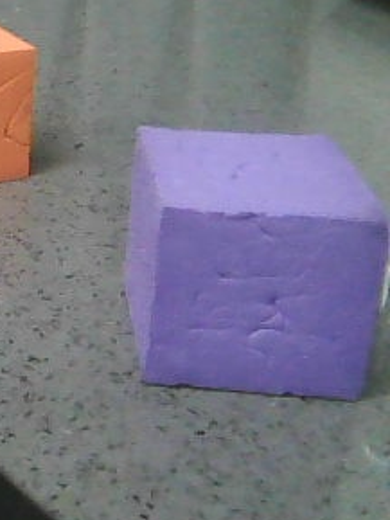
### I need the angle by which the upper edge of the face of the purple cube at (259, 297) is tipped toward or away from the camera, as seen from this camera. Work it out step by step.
Normal (right, down, forward): [0.14, 0.48, -0.87]
Result: Toward the camera by 31 degrees.

